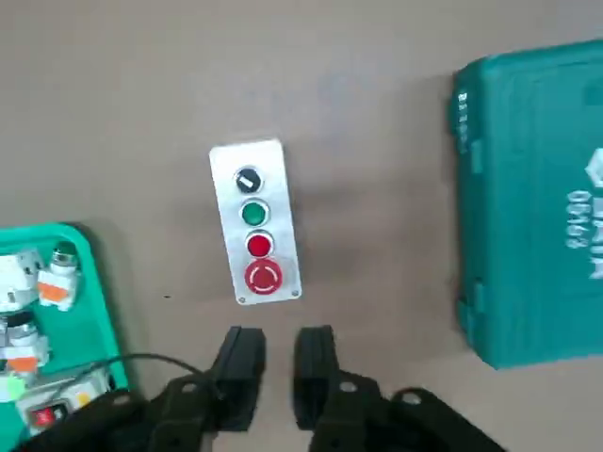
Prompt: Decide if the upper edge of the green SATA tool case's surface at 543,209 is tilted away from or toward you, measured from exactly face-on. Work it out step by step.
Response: Normal (right, down, forward): x=0.01, y=0.23, z=-0.97
Result: Toward

